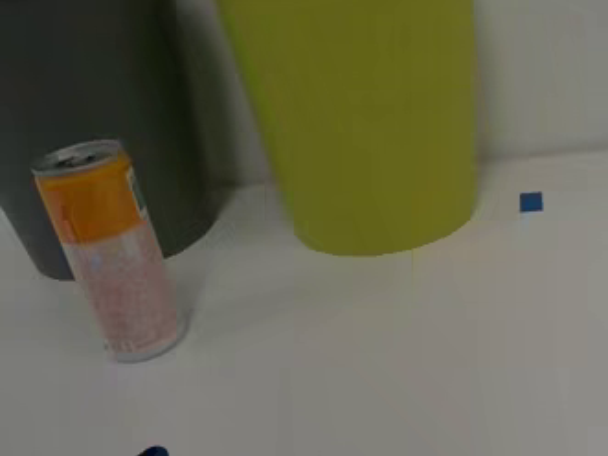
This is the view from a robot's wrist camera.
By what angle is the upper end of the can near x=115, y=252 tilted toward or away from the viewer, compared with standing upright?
0 deg
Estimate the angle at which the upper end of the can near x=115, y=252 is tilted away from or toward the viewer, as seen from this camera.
toward the viewer by 22 deg
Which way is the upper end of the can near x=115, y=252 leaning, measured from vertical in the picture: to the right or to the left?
to the left
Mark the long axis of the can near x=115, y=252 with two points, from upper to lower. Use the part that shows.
x=75, y=145 and x=155, y=355
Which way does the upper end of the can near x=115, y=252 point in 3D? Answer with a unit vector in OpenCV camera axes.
x=-0.21, y=-0.89, z=-0.40
